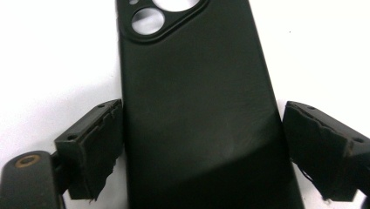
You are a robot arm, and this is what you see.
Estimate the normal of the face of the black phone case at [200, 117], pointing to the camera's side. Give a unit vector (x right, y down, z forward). [-0.01, -0.22, -0.97]
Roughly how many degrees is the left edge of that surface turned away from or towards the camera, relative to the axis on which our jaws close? away by 1 degree
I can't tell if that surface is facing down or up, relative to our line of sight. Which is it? up
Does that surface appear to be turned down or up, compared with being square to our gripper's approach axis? up
